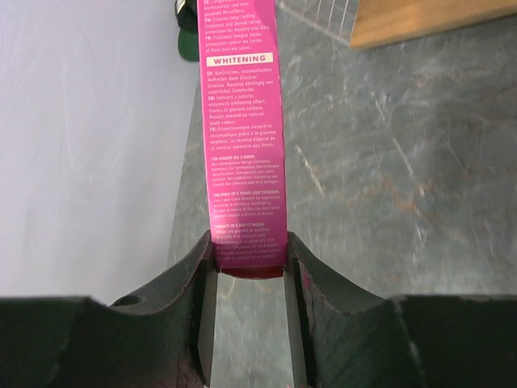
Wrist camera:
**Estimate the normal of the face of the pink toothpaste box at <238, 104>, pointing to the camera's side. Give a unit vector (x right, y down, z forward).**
[-0.01, -0.01, -1.00]

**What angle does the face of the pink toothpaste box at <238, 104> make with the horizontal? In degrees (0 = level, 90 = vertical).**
57°

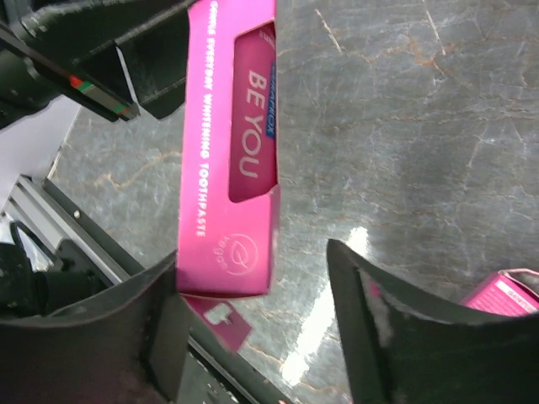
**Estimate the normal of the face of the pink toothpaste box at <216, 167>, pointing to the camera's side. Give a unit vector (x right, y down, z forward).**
[-0.10, -0.11, -0.99]

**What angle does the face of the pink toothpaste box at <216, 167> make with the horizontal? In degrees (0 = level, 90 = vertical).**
24°

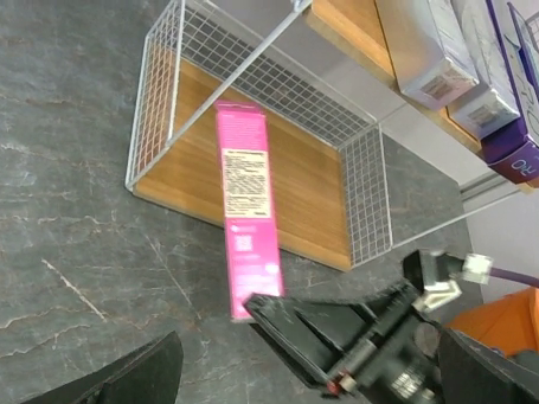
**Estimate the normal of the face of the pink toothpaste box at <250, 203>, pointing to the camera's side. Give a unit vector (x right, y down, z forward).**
[0.18, -0.32, -0.93]

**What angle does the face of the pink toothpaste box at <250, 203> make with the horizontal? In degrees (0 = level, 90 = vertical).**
30°

